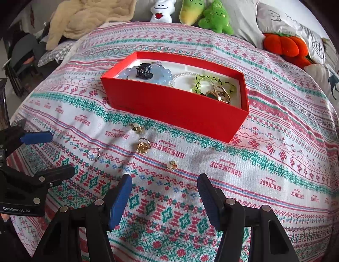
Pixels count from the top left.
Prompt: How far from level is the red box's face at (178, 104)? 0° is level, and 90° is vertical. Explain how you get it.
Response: Normal (right, down, forward): x=-0.36, y=0.74, z=-0.57
Up: x=0.05, y=-0.52, z=-0.85
Result: 85°

